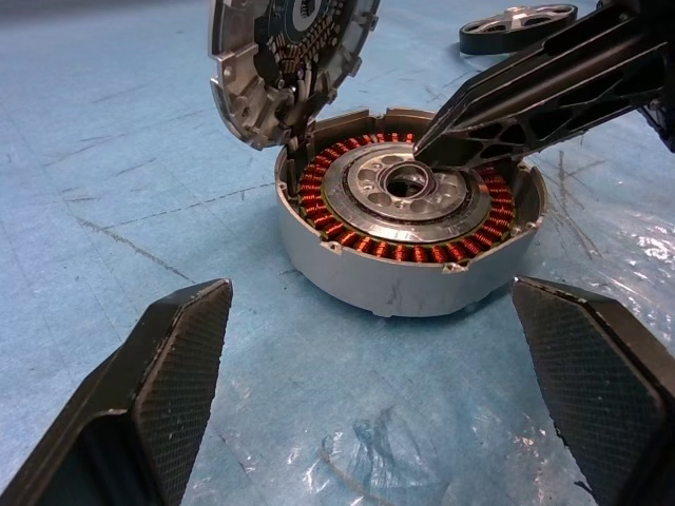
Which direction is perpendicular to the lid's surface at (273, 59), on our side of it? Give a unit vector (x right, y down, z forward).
(0.88, 0.39, -0.27)
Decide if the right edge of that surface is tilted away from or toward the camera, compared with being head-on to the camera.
away
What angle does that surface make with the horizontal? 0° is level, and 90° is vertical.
87°
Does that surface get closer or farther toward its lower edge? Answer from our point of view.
farther
